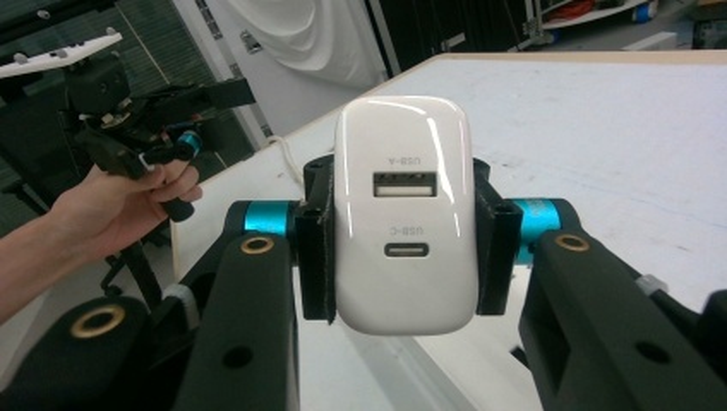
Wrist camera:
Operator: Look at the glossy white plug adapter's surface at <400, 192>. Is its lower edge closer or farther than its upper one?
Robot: Closer.
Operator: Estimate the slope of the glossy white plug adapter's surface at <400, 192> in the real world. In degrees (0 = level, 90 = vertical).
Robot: 52 degrees.
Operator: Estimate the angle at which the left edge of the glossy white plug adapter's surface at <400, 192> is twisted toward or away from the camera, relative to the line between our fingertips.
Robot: 3 degrees away.
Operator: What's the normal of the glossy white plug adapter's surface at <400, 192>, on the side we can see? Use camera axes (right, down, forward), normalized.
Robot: x=-0.05, y=-0.13, z=-0.99
